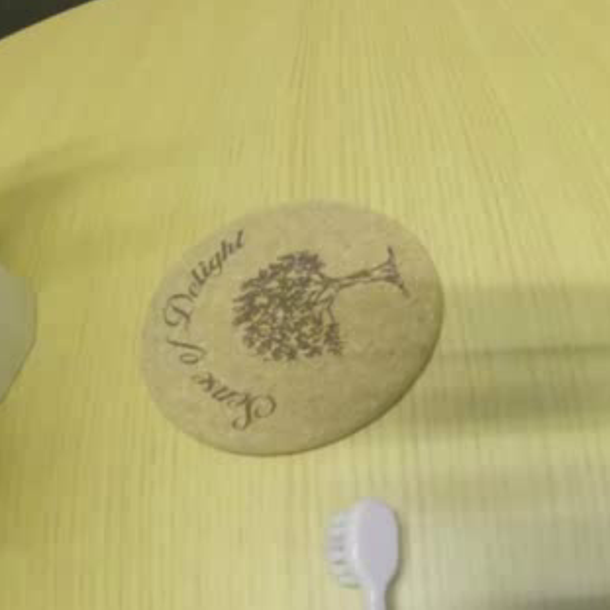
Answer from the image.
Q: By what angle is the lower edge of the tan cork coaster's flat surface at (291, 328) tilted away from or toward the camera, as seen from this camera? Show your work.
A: Normal (right, down, forward): [-0.25, -0.58, -0.77]
Result: 35° toward the camera
